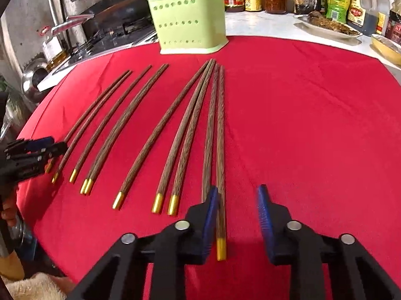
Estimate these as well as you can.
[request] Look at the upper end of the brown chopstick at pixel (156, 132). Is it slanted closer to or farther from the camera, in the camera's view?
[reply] farther
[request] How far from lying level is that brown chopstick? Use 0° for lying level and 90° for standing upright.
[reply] 0 deg
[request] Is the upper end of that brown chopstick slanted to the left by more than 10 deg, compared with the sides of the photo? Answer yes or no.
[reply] no
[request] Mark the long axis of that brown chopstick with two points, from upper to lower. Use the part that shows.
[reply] (208, 61) and (115, 209)
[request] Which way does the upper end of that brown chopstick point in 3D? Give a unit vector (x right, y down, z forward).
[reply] [0.35, -0.79, 0.50]
